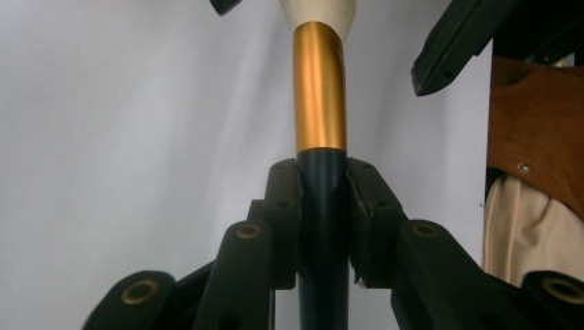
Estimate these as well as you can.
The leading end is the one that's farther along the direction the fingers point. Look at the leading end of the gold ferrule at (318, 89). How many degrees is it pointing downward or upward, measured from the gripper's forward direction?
up by 62°
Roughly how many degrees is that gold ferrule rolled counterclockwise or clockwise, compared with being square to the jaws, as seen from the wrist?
CCW by 2°
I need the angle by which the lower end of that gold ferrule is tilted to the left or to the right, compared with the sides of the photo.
right by 3°
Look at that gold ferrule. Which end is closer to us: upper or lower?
lower
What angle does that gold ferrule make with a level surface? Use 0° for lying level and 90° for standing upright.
6°
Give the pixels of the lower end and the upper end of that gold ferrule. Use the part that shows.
(321, 151) and (315, 21)
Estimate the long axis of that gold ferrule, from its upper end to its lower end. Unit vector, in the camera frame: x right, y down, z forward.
x=0.03, y=0.98, z=-0.19
